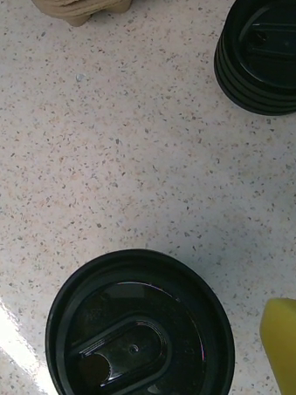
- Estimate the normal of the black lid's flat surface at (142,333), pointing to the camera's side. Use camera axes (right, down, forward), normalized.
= (0.01, -0.15, -0.99)
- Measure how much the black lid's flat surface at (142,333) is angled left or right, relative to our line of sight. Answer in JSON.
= {"direction": "left", "degrees": 1}
